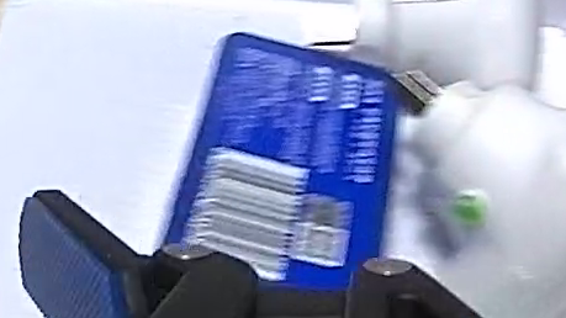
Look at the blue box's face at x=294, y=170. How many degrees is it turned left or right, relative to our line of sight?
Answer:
Right by 16 deg
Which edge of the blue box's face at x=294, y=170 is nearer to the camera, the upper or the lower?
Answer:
The lower edge
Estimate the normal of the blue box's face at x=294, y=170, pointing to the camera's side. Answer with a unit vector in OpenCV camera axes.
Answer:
(0.21, -0.61, -0.76)
